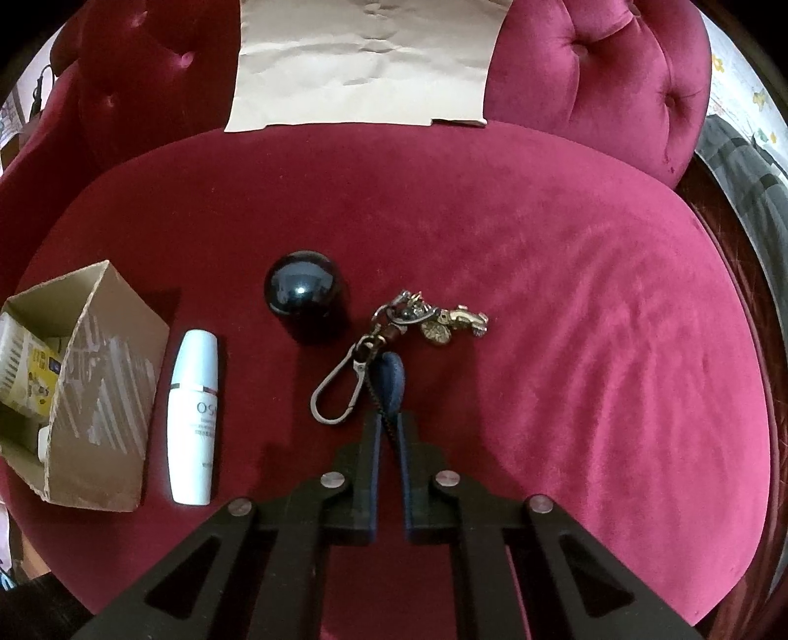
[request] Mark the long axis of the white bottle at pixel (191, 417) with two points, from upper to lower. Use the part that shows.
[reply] (203, 330) and (190, 505)
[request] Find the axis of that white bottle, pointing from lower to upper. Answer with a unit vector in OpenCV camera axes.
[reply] x=-0.08, y=-0.88, z=0.47
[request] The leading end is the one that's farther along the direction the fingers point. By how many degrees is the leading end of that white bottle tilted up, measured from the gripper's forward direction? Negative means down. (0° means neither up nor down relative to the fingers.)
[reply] 51
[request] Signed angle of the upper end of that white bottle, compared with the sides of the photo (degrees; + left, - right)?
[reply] -4
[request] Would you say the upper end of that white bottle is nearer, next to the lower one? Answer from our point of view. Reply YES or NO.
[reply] NO
